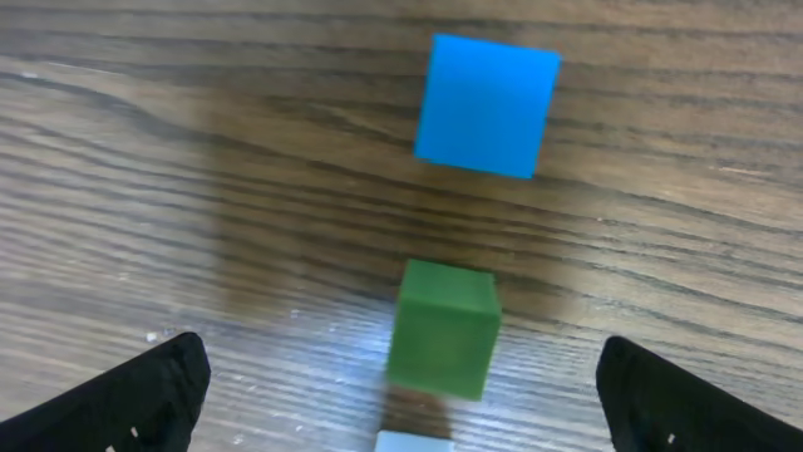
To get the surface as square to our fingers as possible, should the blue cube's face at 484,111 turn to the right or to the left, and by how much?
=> turn it 7° to the right
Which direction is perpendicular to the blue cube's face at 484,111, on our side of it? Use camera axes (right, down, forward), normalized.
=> [-0.13, 0.20, -0.97]
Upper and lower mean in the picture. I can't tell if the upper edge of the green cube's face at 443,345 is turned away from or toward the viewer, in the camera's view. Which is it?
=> toward the viewer
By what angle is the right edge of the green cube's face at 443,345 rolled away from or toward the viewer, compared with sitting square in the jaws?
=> 4° toward the viewer
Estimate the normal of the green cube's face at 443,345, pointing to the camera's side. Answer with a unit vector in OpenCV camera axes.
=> [-0.08, 0.24, -0.97]
